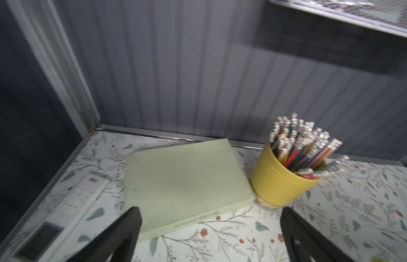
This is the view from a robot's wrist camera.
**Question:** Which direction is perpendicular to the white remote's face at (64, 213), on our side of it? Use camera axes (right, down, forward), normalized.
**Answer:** [0.16, -0.70, -0.69]

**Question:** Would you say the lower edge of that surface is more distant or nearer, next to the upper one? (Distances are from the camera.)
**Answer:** Nearer

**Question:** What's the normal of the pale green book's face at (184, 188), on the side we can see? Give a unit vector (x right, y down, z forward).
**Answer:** [0.15, -0.69, -0.71]

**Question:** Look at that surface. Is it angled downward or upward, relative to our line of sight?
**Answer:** Upward

